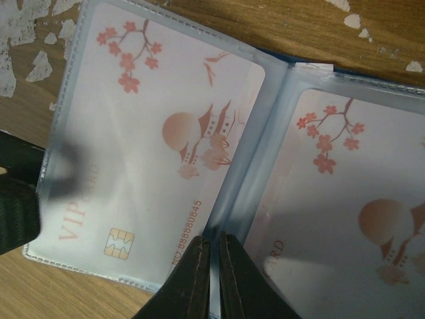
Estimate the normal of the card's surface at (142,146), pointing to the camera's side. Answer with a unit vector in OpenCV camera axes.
[0.03, 0.23, -0.97]
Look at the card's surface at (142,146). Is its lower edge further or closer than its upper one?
further
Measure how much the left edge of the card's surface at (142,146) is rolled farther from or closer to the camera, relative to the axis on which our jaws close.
2 deg closer
